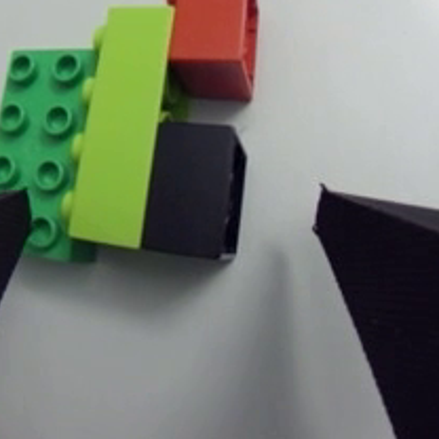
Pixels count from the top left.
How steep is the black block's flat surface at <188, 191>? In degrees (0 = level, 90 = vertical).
5°
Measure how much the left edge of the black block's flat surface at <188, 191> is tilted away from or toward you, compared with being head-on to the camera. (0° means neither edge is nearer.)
16° away
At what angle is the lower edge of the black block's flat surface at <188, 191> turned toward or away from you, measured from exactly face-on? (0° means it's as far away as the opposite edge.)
6° toward
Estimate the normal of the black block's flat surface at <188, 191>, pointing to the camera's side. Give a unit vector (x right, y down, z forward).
(-0.22, -0.03, -0.97)
